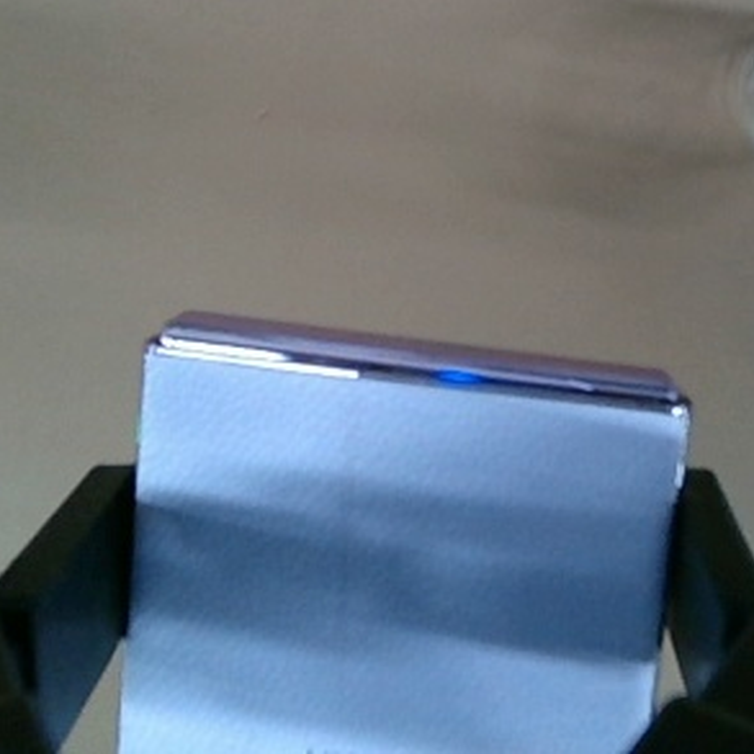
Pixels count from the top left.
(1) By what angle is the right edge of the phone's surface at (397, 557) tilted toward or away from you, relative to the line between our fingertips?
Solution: toward by 3 deg
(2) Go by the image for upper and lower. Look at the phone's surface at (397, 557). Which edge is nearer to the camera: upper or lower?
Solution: upper
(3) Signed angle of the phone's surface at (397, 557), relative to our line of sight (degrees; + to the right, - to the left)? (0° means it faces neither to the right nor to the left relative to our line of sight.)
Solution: -7
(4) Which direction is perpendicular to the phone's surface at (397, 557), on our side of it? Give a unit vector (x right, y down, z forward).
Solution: [-0.13, 0.31, -0.94]
